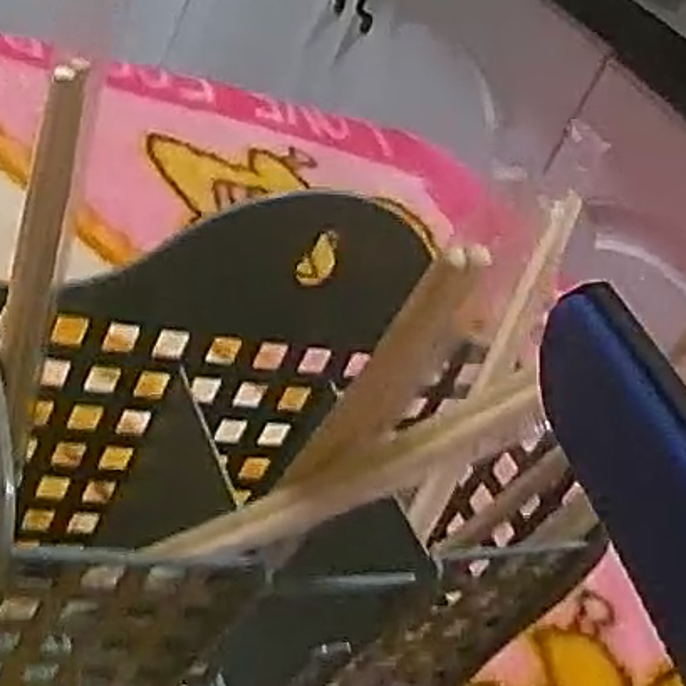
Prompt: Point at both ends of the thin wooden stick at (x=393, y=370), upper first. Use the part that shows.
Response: (x=478, y=245) and (x=303, y=491)

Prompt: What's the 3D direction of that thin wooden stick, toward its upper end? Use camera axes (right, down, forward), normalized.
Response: [0.42, -0.66, -0.62]

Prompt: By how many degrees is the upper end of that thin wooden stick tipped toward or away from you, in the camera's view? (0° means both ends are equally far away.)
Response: 39° toward

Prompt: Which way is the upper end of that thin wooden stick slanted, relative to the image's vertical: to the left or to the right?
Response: Right

